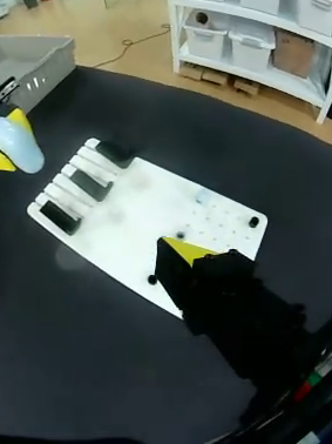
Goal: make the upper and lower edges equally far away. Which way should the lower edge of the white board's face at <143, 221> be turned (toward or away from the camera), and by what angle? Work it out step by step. Normal (right, down, forward): [0.04, -0.38, -0.92]
Result: turn it away from the camera by 23 degrees
